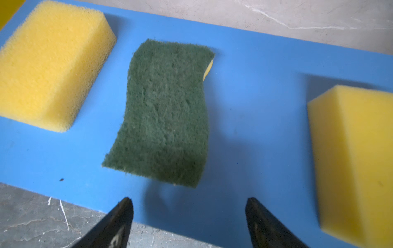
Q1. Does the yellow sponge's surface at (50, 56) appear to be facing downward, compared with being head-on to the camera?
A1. no

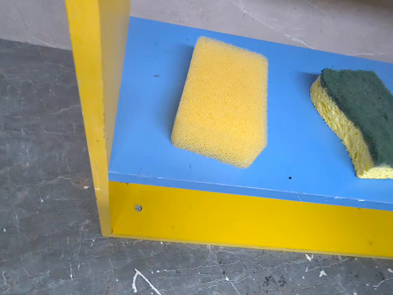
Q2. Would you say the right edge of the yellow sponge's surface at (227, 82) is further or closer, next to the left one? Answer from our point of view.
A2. further

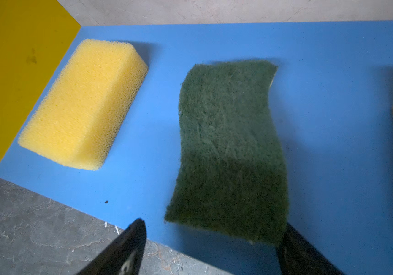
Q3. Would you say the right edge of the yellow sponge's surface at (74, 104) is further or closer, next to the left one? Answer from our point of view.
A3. closer

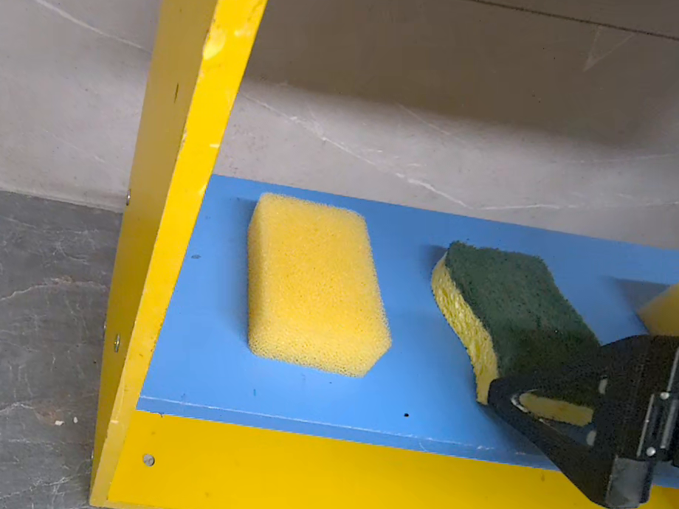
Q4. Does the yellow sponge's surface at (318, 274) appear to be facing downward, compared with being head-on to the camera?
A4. no

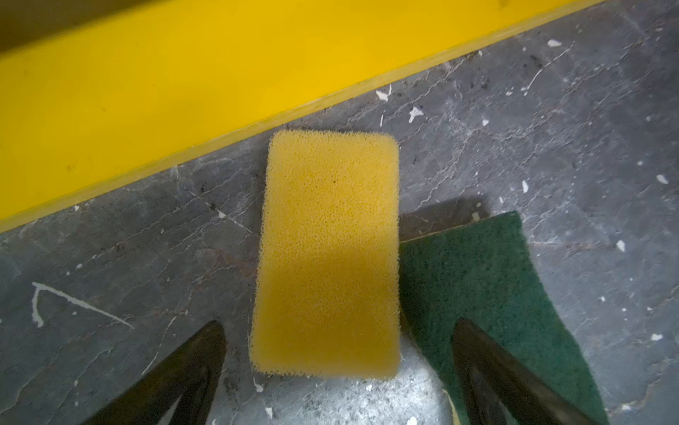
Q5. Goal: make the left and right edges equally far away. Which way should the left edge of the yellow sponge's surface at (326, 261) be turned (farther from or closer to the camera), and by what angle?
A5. turn it closer to the camera by 4°

